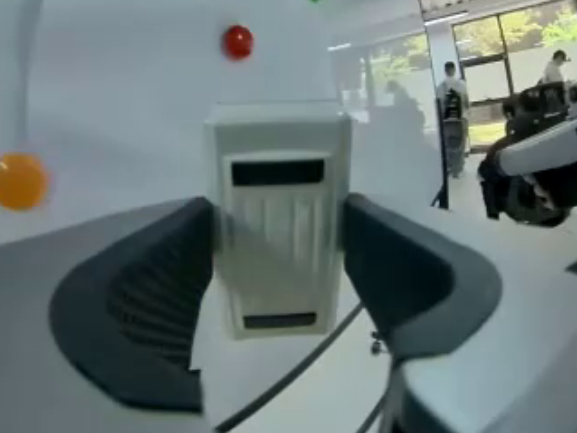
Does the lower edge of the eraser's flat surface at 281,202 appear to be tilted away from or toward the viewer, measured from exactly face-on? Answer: Away from the viewer
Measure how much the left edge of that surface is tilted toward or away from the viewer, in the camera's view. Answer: Toward the viewer by 5°
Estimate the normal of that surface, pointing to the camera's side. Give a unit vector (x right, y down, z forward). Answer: [0.09, 0.52, -0.85]
